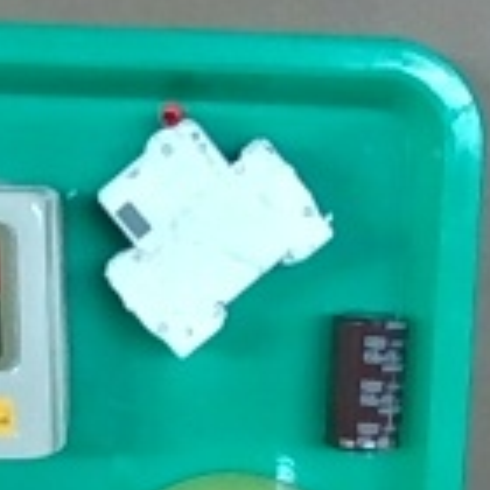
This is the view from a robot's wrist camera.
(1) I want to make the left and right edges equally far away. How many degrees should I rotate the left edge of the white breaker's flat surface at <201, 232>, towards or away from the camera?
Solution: turn it 5° towards the camera
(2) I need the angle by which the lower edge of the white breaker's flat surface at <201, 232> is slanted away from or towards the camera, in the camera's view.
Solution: 2° away
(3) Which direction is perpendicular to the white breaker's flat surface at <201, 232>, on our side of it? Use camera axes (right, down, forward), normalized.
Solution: (-0.06, 0.04, -1.00)
